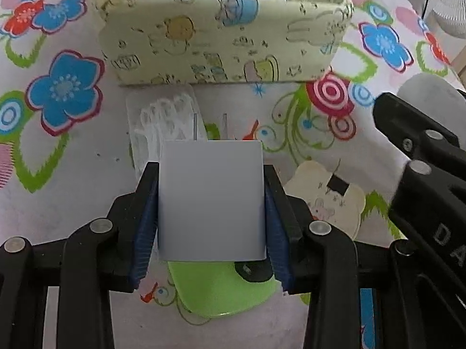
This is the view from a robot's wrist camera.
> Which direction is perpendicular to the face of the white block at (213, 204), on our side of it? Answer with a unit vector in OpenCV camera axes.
x=0.11, y=-0.19, z=-0.97
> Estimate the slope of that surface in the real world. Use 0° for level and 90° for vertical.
7 degrees
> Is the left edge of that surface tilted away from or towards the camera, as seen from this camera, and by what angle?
3 degrees towards
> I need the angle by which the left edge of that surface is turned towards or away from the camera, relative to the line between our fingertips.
1 degree towards
